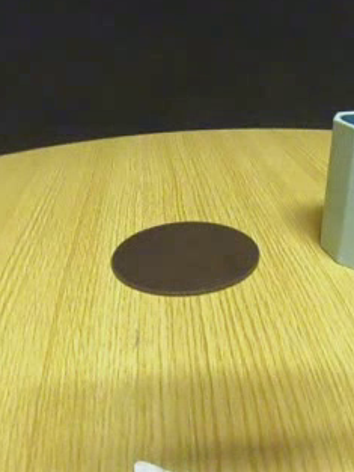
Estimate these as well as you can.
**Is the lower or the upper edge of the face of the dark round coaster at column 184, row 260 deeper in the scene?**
The upper edge.

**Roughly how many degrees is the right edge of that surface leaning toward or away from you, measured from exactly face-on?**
Toward me by 6 degrees.

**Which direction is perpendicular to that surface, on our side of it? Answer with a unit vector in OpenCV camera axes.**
[-0.06, -0.87, -0.49]

